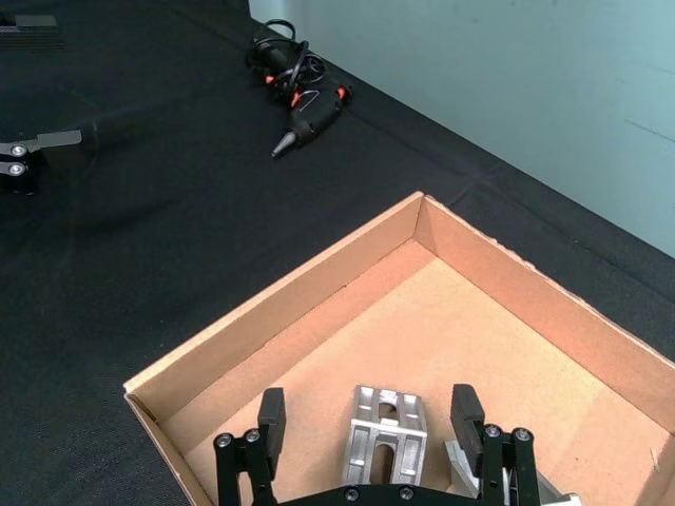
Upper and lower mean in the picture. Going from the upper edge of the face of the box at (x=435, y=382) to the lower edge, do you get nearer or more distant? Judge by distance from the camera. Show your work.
Normal (right, down, forward): x=0.07, y=-0.64, z=-0.77
Result: Nearer.
